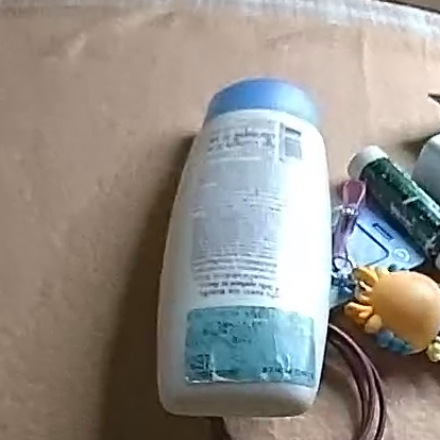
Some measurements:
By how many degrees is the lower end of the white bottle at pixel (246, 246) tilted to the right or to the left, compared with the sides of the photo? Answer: to the left by 3°
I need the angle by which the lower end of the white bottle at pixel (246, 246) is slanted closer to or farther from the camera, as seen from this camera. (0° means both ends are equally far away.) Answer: closer to the camera by 50°
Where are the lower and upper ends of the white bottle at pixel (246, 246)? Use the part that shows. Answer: (240, 417) and (258, 77)
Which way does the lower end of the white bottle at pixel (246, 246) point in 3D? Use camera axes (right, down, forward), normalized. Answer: [-0.06, 0.67, -0.74]
